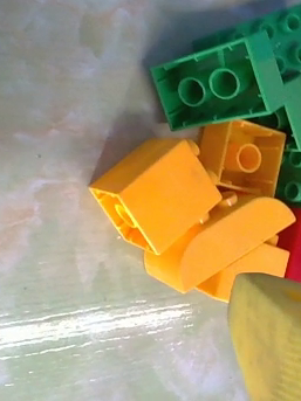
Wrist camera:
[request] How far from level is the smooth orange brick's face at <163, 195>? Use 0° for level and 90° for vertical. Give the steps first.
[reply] Normal (right, down, forward): x=0.47, y=0.09, z=-0.88
Up: x=0.47, y=0.11, z=-0.87
Result: 1 degree
